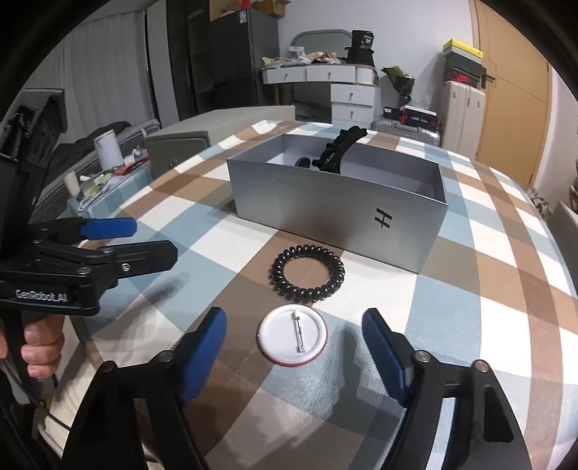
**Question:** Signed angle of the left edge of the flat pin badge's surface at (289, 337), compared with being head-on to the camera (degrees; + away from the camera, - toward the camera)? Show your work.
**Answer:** Normal (right, down, forward): [-0.06, -0.75, -0.66]
Result: 4

